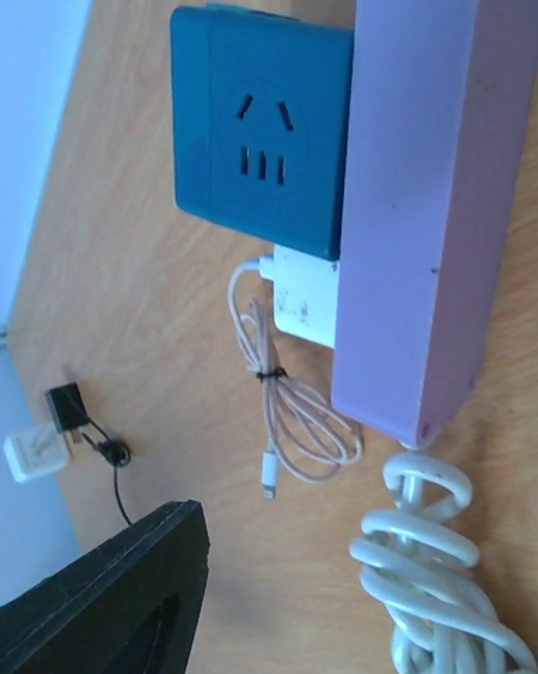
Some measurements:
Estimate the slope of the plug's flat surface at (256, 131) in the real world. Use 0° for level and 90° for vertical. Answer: 17 degrees
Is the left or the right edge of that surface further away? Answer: left
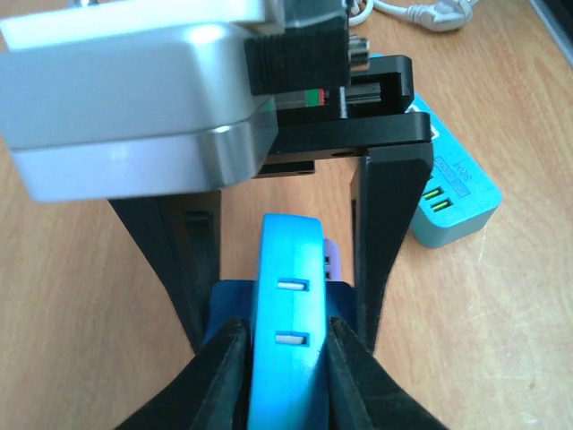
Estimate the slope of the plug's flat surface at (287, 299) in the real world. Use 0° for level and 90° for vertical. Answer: 12 degrees
